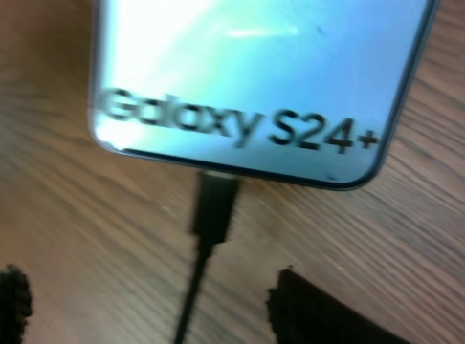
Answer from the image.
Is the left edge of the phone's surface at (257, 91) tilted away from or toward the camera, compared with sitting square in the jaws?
away
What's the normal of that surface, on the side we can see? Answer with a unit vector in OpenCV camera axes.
(0.04, 0.27, -0.96)
